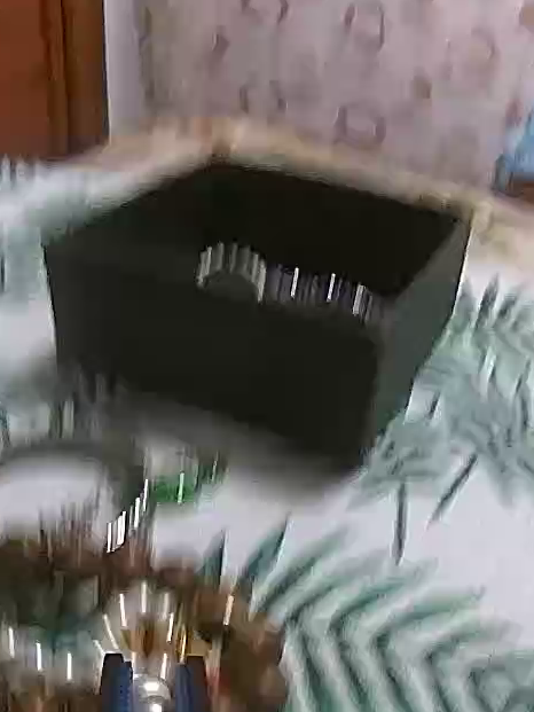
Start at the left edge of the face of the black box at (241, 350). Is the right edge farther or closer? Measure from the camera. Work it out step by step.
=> Normal (right, down, forward): x=-0.45, y=0.47, z=-0.76
Result: Closer.
